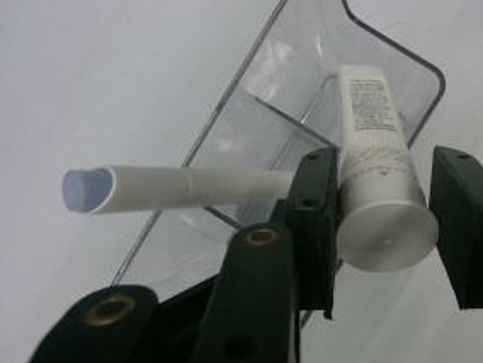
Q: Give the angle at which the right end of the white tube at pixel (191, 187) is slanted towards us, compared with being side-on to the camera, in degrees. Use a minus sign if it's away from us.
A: -40
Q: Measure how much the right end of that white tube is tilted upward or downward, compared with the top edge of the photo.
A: 1 deg up
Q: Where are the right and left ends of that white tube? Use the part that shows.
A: (293, 185) and (63, 190)
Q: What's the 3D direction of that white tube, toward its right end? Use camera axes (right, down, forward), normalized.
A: [0.72, -0.01, 0.70]
